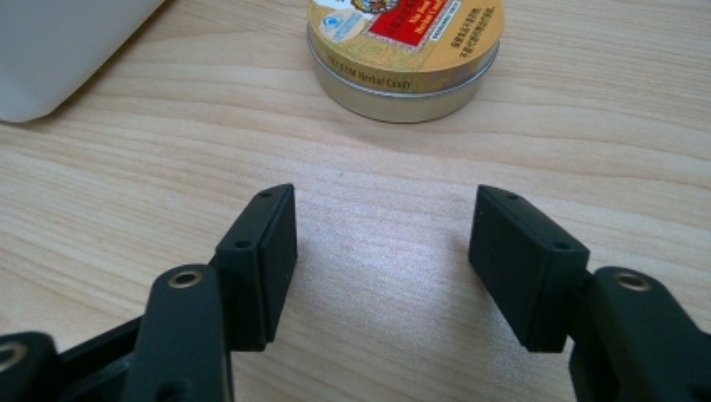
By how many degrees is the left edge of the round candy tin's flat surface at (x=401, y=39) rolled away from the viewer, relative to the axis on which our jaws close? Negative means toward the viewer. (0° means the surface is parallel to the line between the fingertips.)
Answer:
1
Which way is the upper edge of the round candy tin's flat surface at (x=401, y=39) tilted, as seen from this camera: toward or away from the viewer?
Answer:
Away from the viewer.
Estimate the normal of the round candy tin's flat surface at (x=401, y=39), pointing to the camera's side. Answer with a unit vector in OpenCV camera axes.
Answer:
x=0.00, y=-0.47, z=-0.88
